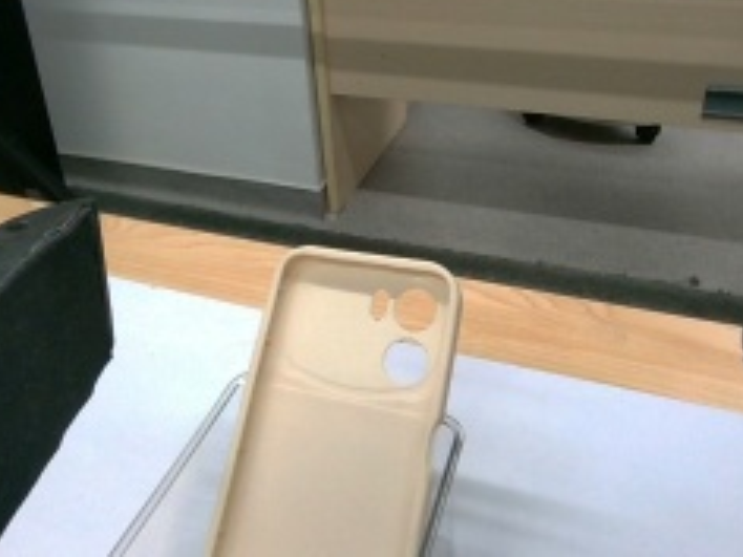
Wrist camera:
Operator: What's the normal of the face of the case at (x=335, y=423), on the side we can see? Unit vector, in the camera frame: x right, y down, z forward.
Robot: [-0.21, -0.30, -0.93]
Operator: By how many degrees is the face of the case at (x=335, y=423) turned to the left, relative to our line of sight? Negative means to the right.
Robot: 15
